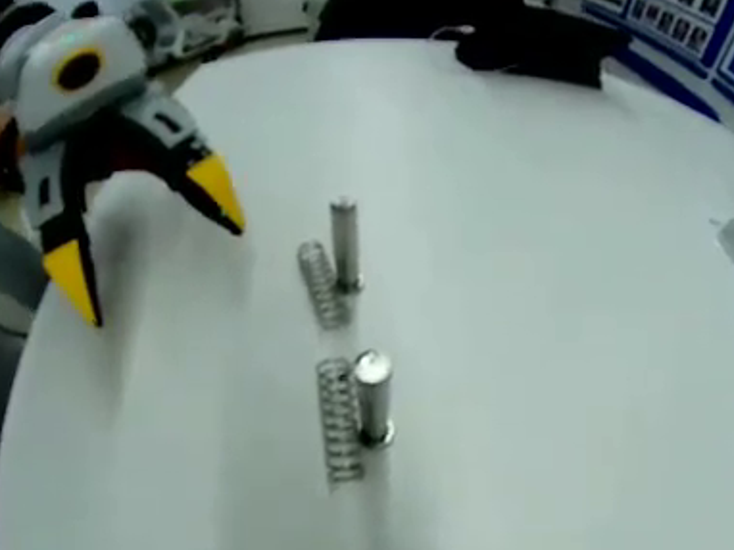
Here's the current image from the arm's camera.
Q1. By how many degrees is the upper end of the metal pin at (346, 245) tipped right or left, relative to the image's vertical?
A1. Left by 4°

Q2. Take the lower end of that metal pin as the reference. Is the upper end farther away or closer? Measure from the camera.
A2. Closer

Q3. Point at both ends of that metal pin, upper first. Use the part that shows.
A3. (343, 198) and (349, 293)

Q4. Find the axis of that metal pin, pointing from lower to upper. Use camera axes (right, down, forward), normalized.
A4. (-0.02, -0.67, -0.74)

